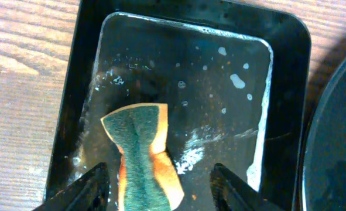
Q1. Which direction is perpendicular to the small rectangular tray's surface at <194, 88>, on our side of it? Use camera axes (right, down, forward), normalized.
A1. x=0.16, y=-0.05, z=-0.99

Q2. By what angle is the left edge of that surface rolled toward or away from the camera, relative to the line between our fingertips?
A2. Toward by 5 degrees.

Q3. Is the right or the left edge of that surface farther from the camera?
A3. Right.

